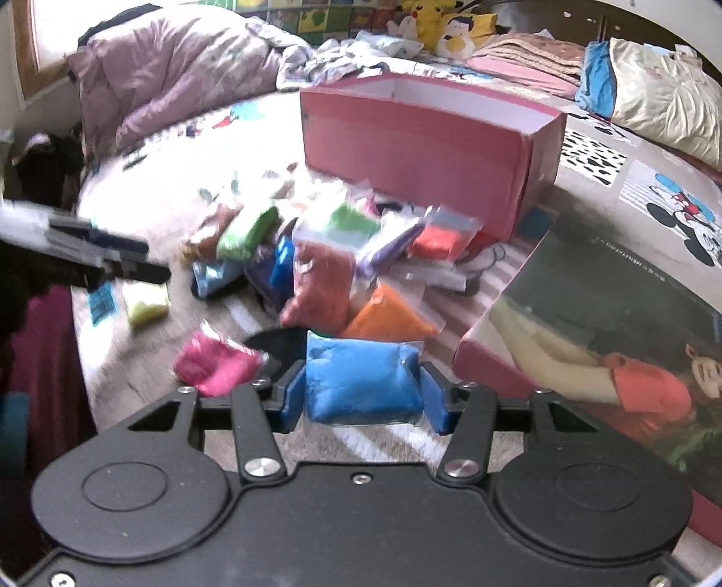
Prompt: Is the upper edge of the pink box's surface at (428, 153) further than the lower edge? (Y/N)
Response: N

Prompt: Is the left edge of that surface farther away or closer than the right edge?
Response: Farther away.

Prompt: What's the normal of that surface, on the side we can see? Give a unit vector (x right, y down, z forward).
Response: [-0.64, 0.54, -0.55]

